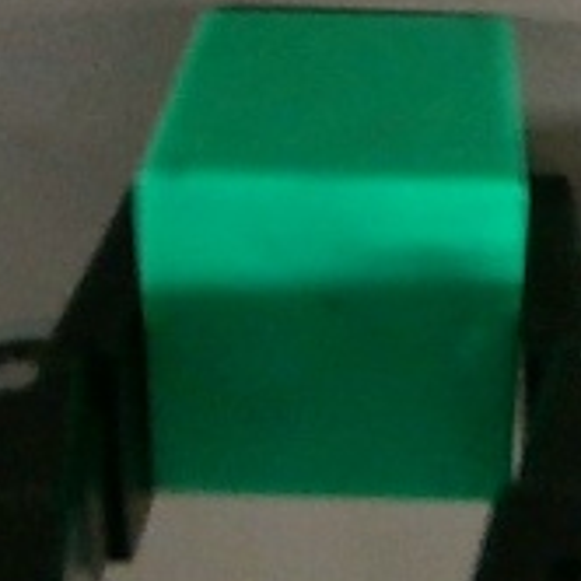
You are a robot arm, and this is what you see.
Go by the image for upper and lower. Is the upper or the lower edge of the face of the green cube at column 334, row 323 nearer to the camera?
upper

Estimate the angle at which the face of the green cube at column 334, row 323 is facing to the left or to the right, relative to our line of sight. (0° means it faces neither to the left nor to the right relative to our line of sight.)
left by 5 degrees

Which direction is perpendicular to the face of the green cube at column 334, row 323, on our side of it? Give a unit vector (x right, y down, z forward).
(-0.10, 0.54, -0.84)

